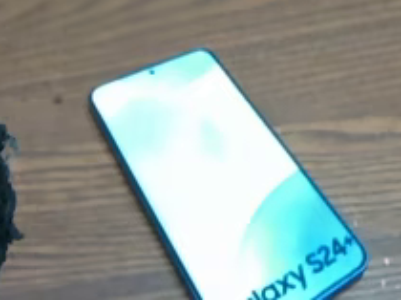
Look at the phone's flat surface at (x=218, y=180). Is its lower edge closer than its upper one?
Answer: Yes
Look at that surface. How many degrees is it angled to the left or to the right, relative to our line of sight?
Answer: 2 degrees right
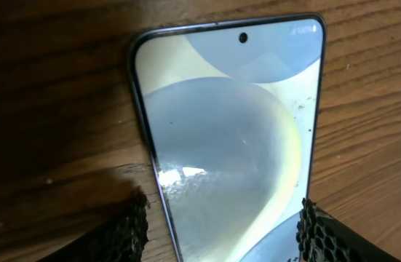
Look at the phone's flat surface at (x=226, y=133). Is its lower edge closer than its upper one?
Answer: No
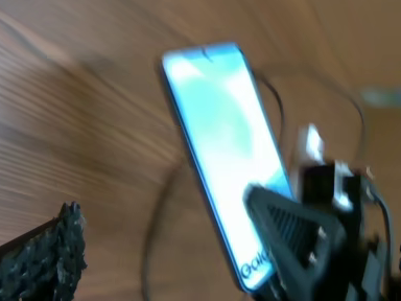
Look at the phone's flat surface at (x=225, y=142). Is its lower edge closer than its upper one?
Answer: Yes
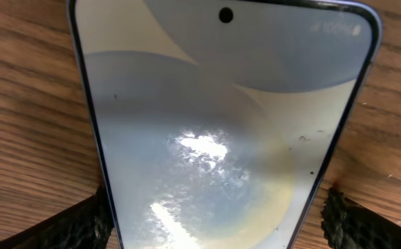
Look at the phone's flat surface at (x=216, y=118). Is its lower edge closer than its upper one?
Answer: No
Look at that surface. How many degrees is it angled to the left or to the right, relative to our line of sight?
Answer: 1 degree left
